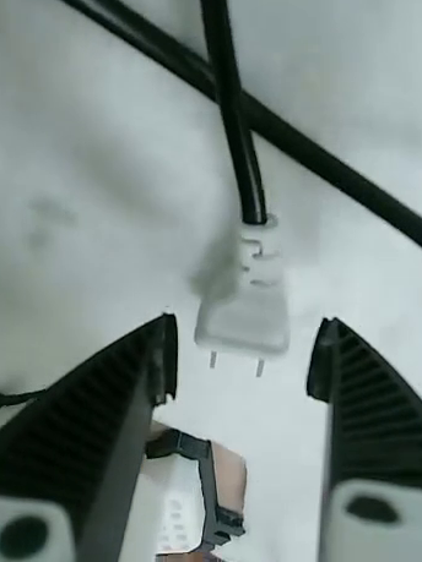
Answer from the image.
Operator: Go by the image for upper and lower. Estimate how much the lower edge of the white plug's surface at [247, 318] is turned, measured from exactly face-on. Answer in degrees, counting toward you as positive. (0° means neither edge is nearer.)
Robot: 4
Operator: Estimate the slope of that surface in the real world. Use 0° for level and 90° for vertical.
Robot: 53 deg.
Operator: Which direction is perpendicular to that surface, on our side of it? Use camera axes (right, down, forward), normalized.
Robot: (-0.01, -0.14, -0.99)
